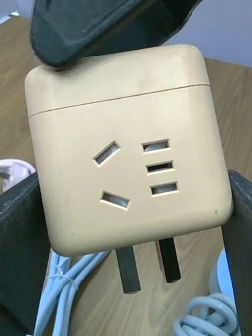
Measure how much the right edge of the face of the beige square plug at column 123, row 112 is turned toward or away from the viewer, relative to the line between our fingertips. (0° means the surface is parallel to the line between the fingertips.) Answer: away by 3 degrees
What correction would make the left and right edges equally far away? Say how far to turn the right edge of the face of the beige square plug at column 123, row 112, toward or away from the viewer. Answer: turn it away from the viewer by 1 degree
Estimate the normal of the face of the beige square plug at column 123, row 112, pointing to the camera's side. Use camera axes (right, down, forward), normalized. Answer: x=-0.02, y=0.01, z=-1.00
